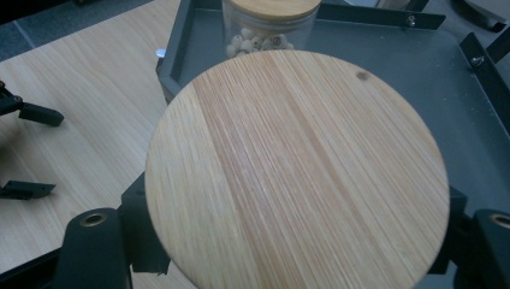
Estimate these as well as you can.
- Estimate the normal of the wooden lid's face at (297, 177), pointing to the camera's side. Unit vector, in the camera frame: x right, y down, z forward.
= x=-0.01, y=-0.46, z=-0.89
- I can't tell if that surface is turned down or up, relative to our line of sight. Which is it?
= Up.
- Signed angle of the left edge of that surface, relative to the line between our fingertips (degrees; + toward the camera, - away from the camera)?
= -1
